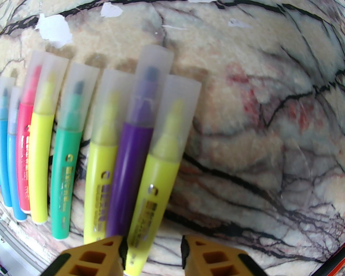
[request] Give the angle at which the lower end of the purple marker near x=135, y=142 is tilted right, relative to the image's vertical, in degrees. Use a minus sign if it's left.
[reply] -13
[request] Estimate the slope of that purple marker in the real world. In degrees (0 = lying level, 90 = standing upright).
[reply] 6°
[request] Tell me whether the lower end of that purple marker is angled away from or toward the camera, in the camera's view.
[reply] away
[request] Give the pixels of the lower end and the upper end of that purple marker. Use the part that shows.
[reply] x=115, y=238 and x=159, y=45
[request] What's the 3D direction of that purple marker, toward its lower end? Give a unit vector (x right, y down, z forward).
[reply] (-0.26, 0.96, 0.13)
